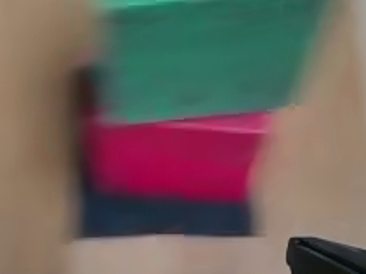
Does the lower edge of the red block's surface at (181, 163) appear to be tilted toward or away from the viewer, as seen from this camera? away from the viewer
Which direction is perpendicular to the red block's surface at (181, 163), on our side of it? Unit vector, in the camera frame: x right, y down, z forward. [-0.08, 0.88, -0.46]
